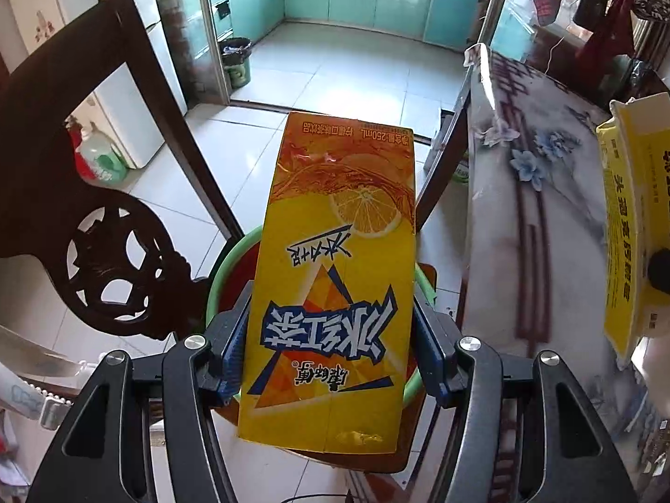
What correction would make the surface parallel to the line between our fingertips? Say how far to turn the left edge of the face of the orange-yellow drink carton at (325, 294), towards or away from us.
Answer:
0°
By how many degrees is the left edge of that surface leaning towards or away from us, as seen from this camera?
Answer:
0°
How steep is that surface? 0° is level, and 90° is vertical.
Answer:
11°
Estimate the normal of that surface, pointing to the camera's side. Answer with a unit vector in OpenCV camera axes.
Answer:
x=0.03, y=-0.25, z=-0.97
